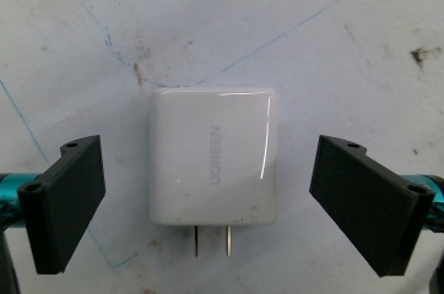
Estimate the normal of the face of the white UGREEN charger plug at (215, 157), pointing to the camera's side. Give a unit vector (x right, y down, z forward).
[0.12, -0.03, -0.99]

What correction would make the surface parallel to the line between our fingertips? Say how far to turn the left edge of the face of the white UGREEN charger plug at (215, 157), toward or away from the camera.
Turn it 1° toward the camera.

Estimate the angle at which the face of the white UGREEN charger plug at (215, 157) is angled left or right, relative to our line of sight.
6° right.

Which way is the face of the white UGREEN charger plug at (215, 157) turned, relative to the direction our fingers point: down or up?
Up.

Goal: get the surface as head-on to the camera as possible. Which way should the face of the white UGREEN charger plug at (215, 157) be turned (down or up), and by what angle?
0°.

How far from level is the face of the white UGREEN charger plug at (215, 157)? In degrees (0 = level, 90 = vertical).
0°.

